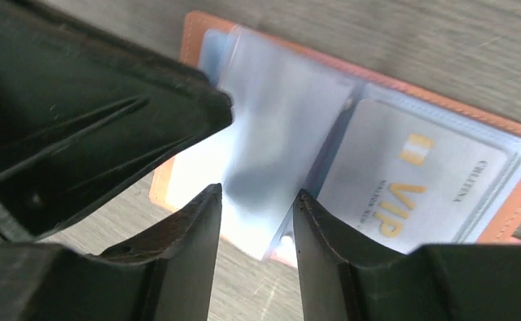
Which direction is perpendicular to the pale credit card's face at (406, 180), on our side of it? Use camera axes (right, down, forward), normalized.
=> [-0.38, 0.31, -0.87]
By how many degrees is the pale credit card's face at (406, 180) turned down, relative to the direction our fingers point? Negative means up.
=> -31
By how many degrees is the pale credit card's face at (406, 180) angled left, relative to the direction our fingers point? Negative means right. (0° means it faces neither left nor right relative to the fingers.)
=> 25
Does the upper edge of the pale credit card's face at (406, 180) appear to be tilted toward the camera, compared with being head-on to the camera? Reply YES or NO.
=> YES
